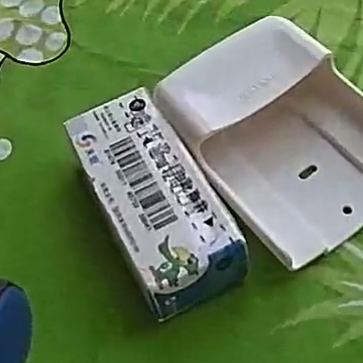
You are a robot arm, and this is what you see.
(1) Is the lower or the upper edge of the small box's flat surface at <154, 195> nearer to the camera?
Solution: the lower edge
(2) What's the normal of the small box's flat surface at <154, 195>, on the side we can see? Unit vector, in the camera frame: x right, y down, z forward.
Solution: [-0.13, -0.53, -0.84]
